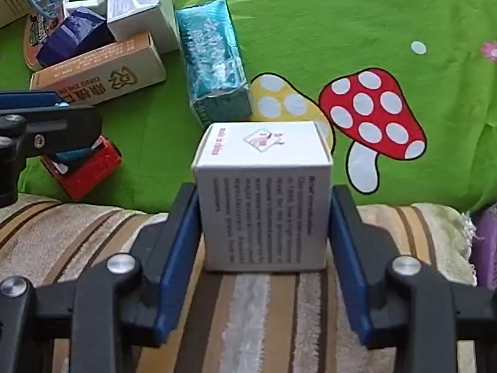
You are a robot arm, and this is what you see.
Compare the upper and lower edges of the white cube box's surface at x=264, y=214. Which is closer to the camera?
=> The upper edge.
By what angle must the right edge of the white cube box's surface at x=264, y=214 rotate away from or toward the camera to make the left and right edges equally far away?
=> Turn it 1° away from the camera.
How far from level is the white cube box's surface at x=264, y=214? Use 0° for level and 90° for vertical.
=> 42°.
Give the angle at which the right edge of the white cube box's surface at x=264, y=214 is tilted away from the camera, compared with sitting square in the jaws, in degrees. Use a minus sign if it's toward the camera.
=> -1
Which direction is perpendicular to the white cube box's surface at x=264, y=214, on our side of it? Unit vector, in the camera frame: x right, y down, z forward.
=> (-0.06, 0.41, -0.91)
